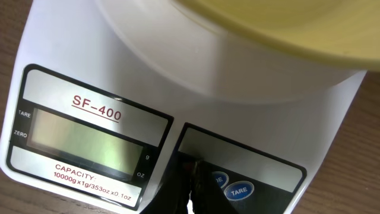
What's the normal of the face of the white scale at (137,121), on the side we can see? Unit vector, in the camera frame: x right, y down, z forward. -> (0.01, 0.22, -0.97)
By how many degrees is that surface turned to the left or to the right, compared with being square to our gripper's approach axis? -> right by 1°
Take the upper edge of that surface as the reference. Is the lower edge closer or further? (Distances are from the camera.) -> further
